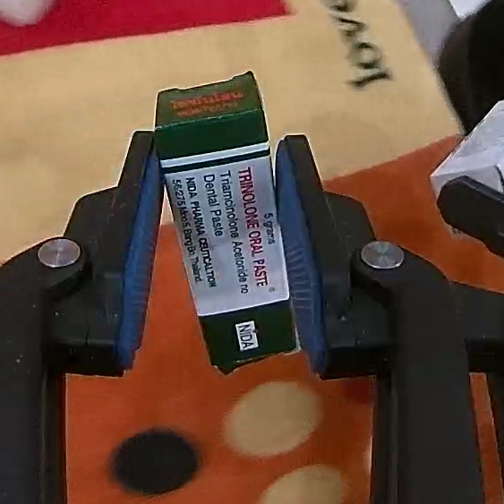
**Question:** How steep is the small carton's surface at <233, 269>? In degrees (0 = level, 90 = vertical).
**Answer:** 46°.

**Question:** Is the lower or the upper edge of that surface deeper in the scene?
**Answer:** Lower.

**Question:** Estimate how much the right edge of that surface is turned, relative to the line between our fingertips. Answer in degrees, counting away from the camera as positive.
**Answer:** 0

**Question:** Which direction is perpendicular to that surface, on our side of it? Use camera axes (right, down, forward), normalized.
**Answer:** [0.07, 0.58, -0.81]

